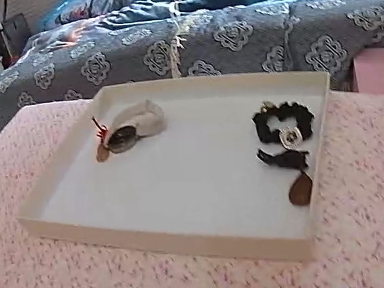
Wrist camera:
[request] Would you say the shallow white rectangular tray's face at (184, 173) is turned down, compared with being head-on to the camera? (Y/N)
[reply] N
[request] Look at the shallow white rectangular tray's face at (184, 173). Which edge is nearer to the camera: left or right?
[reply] right
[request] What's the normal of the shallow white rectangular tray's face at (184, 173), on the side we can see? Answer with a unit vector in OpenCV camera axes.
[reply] (-0.29, -0.74, -0.61)
